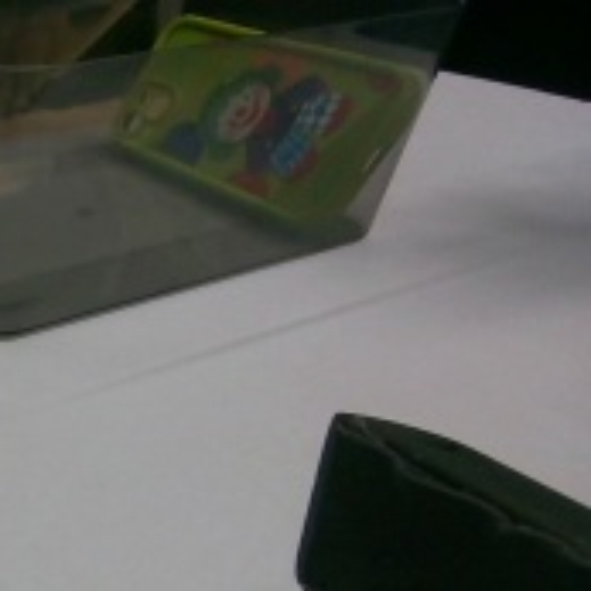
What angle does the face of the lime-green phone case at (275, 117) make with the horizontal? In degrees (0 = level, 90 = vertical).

90 degrees

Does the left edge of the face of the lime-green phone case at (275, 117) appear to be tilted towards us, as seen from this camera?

Yes

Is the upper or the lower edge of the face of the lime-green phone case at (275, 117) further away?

Lower

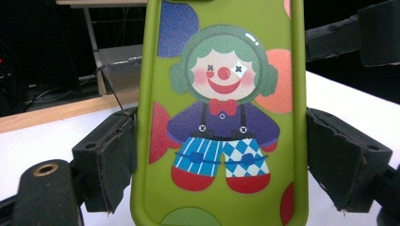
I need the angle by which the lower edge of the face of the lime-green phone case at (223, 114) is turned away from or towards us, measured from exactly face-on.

8 degrees towards

